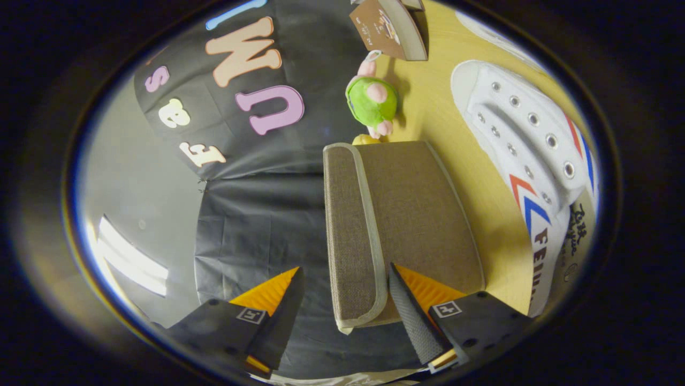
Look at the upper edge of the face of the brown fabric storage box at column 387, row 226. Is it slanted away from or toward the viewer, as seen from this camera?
Away.
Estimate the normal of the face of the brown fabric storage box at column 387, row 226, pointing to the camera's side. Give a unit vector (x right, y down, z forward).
x=-0.01, y=-0.54, z=-0.84
